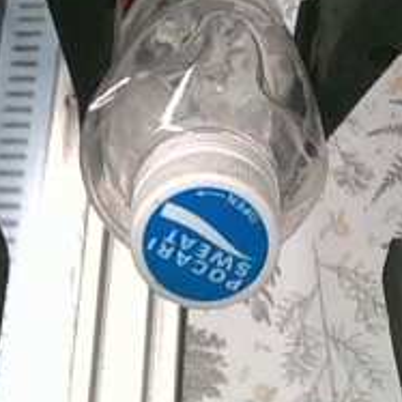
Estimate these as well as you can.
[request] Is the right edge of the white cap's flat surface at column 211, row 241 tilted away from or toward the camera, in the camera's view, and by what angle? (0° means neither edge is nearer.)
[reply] away from the camera by 3°
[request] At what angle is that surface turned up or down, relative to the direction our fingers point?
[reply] up by 32°
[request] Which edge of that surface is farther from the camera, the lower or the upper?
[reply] the lower edge
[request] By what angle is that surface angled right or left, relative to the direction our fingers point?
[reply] right by 3°
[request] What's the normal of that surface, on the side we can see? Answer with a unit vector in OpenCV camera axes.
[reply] (0.03, 0.38, -0.93)
